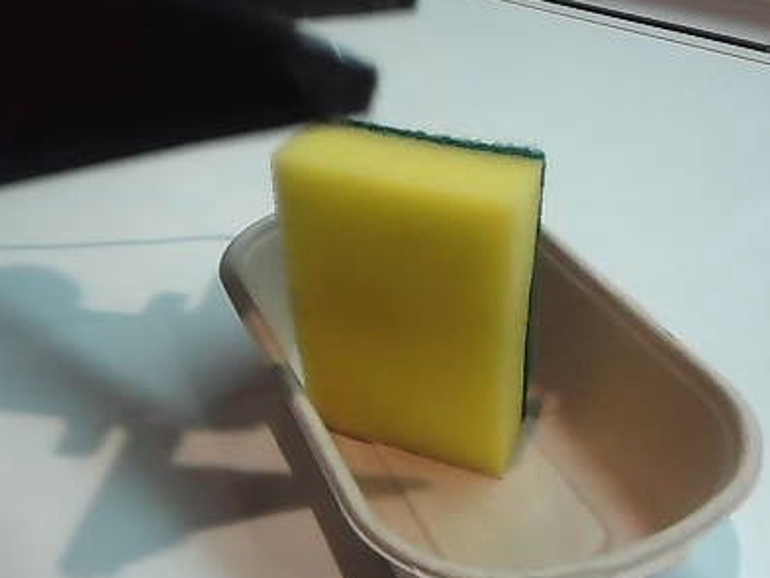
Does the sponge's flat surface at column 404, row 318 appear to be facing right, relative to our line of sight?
no

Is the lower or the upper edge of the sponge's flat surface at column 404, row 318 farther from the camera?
the lower edge

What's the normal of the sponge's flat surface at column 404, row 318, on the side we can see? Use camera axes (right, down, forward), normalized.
[-0.38, 0.58, -0.72]

